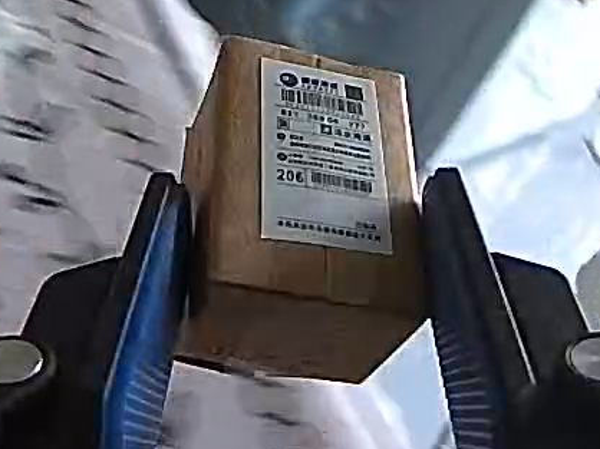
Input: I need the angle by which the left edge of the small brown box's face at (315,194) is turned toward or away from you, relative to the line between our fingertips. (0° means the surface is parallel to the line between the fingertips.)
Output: Toward me by 12 deg.
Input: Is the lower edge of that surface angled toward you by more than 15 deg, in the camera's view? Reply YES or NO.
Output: YES
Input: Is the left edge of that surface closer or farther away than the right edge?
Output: Closer.
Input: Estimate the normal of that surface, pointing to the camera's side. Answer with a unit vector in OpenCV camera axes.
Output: (0.23, -0.55, -0.81)
